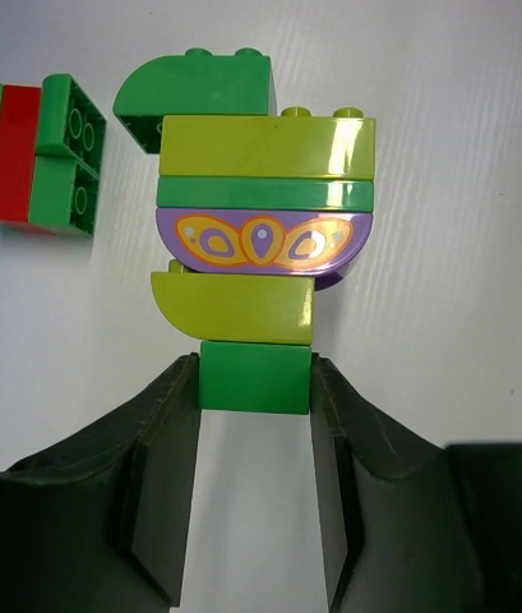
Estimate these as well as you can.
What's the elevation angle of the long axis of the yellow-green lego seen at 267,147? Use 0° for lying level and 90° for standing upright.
4°.
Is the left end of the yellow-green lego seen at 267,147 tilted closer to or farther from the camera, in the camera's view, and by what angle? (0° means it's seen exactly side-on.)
5° farther.
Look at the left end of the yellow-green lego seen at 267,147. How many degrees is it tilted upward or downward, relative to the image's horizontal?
2° down.
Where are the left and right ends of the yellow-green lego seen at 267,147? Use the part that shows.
158,150 and 375,144
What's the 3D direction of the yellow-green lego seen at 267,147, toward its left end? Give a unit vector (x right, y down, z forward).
[-0.99, 0.00, 0.10]
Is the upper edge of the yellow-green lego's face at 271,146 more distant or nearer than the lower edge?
More distant.
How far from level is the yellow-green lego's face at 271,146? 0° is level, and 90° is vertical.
5°.
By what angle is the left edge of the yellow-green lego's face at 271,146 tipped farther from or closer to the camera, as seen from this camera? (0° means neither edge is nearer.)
5° farther.
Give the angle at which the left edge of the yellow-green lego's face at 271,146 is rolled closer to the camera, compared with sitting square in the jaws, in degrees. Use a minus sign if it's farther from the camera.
-4
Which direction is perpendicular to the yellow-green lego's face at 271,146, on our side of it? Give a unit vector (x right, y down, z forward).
[-0.11, -0.09, -0.99]
